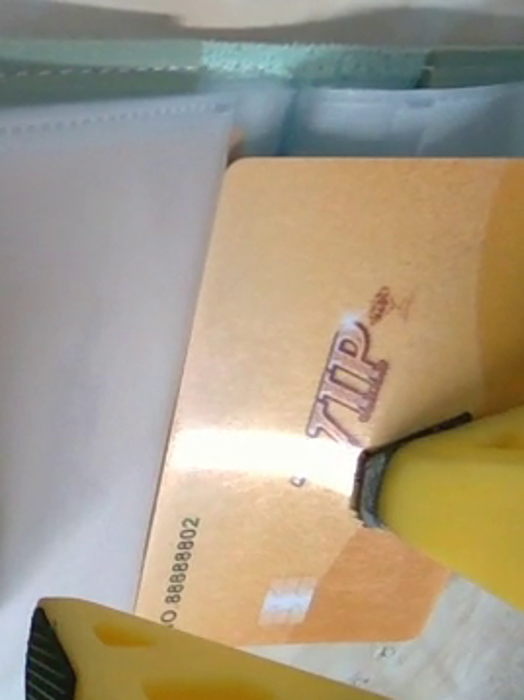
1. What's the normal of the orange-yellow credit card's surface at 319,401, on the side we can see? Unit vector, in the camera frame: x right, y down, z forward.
[0.50, 0.42, -0.76]
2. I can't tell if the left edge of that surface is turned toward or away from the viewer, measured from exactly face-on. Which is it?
Toward the viewer.
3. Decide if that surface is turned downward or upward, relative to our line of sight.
Downward.
